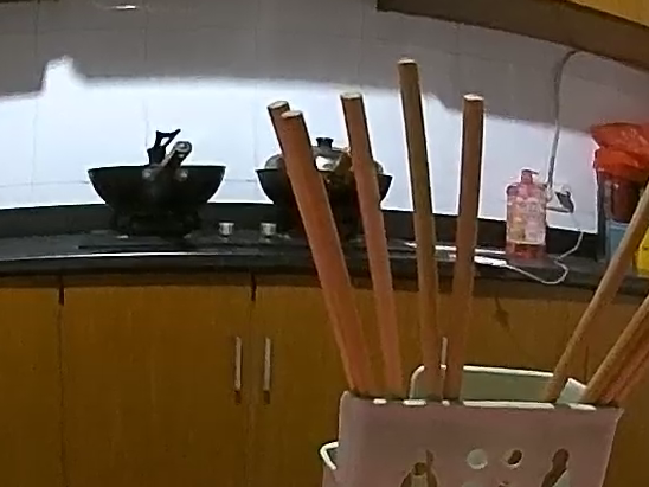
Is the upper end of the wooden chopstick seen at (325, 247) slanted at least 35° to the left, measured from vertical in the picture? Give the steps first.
Ends: upper (282, 100); lower (362, 396)
Result: Nope
